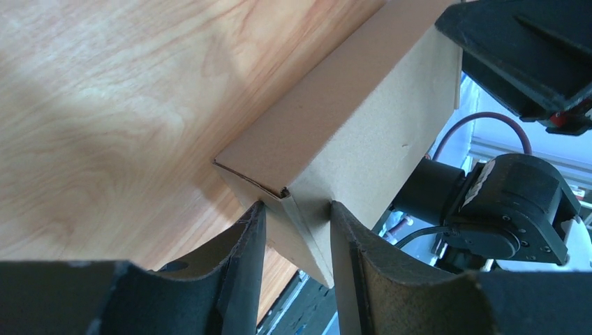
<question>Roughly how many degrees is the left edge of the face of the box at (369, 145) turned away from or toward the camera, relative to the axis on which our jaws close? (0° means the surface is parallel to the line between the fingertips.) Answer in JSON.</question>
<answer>{"direction": "toward", "degrees": 45}</answer>
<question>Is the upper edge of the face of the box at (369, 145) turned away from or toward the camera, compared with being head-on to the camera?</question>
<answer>toward</answer>
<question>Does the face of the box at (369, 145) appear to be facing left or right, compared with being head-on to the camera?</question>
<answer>right</answer>
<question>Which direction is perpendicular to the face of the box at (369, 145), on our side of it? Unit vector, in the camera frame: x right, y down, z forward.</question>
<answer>[0.70, 0.27, -0.66]</answer>
